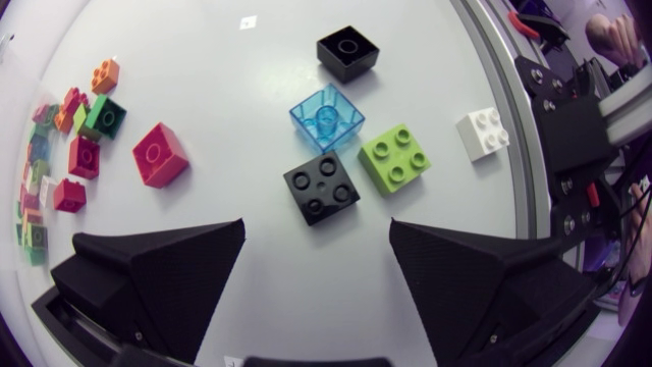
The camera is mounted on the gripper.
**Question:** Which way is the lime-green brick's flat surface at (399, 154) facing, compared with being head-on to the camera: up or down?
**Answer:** up

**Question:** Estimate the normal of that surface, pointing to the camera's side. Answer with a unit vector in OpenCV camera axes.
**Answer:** x=0.01, y=-0.16, z=-0.99

